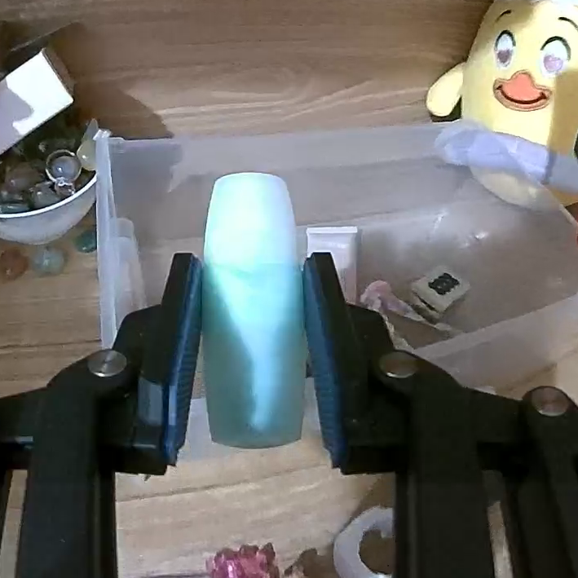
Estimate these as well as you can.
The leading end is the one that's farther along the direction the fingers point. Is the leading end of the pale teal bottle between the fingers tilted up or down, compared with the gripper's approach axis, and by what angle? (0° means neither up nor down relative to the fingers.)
up by 46°
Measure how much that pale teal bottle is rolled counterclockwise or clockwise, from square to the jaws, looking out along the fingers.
counterclockwise by 2°
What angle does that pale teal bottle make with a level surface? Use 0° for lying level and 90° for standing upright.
26°
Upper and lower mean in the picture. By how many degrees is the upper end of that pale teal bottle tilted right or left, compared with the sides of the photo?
left by 1°
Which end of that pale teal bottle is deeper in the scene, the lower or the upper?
upper
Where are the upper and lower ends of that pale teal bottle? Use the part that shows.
column 250, row 172 and column 257, row 448
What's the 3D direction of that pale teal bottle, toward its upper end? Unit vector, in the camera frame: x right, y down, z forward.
(-0.05, -0.98, 0.21)
